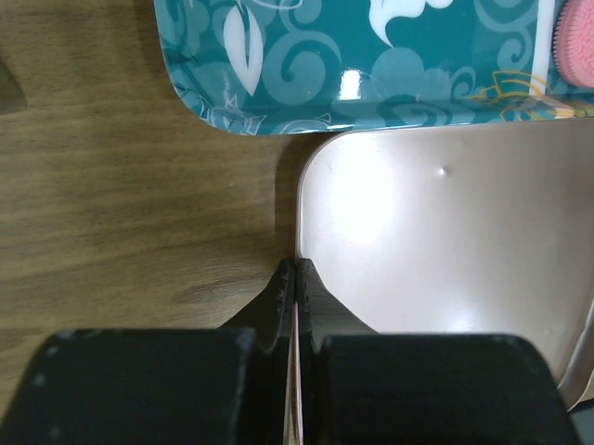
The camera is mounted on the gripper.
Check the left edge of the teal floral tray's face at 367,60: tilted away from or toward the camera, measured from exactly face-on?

toward the camera

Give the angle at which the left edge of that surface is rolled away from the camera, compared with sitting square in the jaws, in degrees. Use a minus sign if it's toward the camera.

-15

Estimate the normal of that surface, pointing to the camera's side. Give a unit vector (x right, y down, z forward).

(0.25, 0.33, -0.91)

